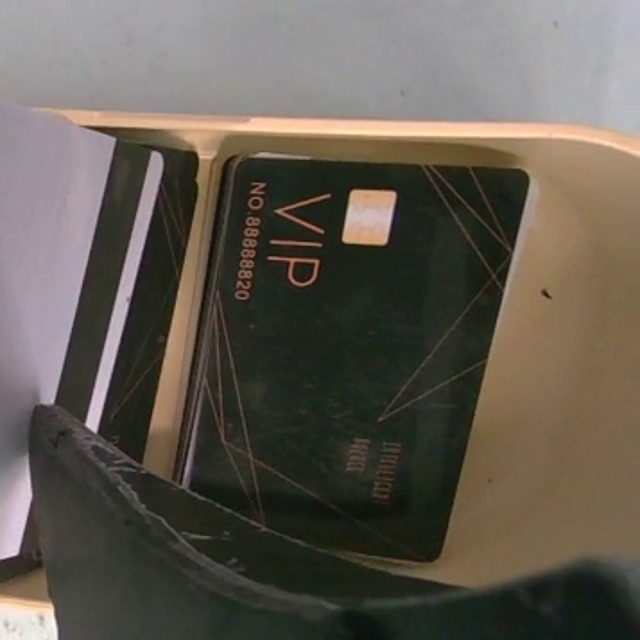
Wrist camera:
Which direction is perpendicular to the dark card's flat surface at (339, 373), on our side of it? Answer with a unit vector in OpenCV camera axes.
(0.27, 0.22, -0.94)

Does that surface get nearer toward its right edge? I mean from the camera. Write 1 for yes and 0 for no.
0

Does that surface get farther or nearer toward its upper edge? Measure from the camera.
nearer

